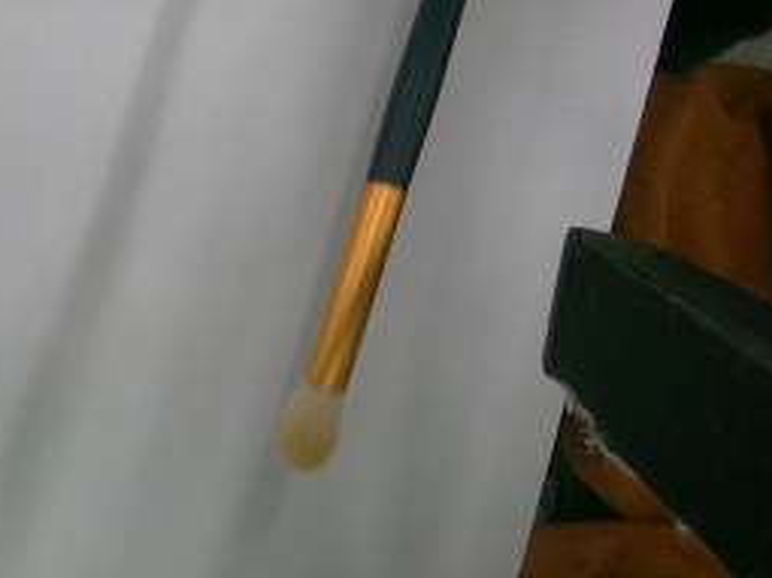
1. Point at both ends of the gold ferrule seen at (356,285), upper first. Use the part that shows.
(388,183) and (324,388)
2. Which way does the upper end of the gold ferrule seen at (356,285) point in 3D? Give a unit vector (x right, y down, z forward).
x=0.30, y=-0.95, z=-0.02
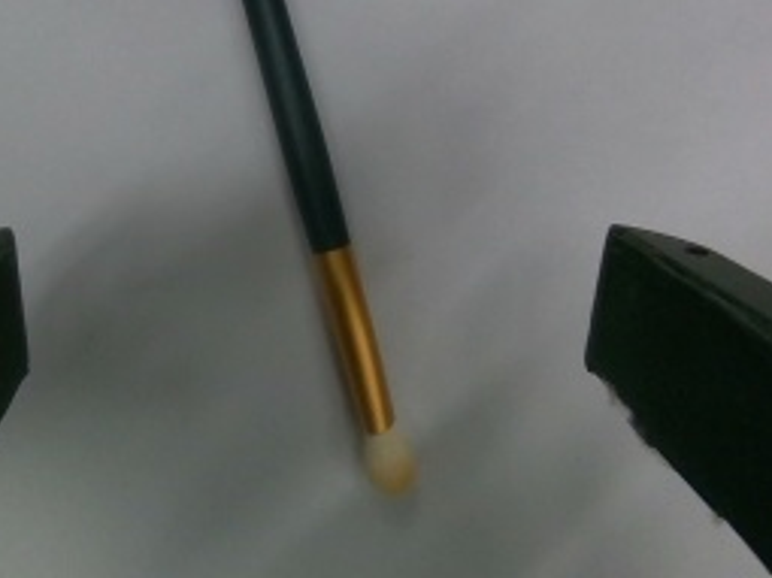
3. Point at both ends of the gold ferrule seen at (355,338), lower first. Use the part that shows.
(379,432) and (332,250)
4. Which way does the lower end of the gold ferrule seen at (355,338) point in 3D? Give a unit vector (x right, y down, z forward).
x=0.22, y=0.94, z=0.26
